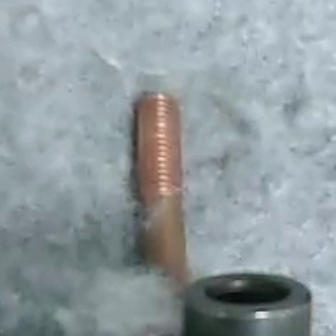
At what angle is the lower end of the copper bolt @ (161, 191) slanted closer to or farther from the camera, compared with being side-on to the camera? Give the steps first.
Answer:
Ends: lower (167, 289); upper (156, 93)
Axis, upper to lower (right, down, forward): (0.05, 0.90, -0.42)
Result: Closer by 24°
